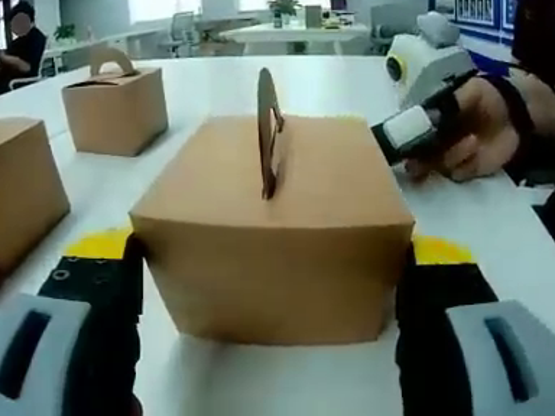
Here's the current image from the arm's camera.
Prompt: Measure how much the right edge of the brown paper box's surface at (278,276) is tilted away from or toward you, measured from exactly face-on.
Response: 4° toward

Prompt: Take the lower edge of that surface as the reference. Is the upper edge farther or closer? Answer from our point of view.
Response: closer

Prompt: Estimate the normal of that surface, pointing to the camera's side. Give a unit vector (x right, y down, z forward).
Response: [-0.05, 0.59, -0.81]

